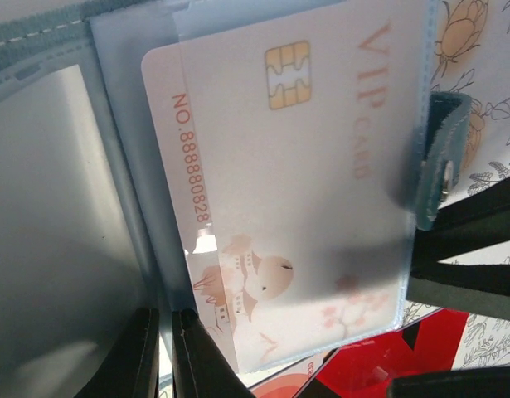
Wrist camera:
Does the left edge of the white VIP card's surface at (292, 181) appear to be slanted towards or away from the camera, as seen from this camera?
towards
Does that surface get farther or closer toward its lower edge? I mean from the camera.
farther
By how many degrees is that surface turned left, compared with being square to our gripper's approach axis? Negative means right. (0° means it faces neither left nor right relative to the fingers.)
-11
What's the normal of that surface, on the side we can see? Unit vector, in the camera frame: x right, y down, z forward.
[0.41, 0.38, -0.83]
